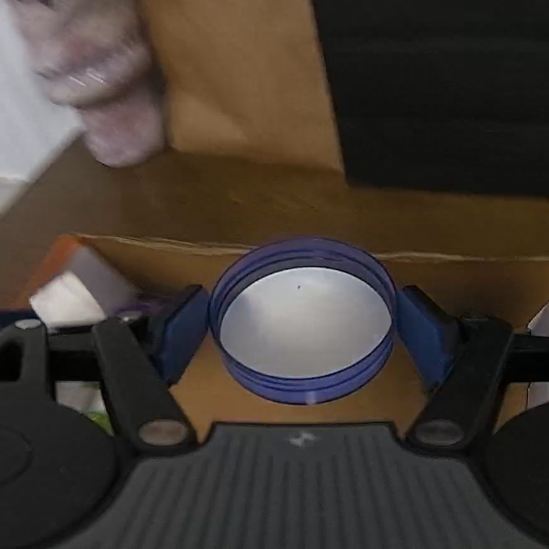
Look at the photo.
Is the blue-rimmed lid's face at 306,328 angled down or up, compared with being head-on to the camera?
up
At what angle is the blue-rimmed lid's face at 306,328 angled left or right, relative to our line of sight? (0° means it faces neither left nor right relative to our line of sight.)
left by 5°
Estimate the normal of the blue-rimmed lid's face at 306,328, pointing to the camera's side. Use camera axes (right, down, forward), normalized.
(-0.12, -0.67, -0.74)
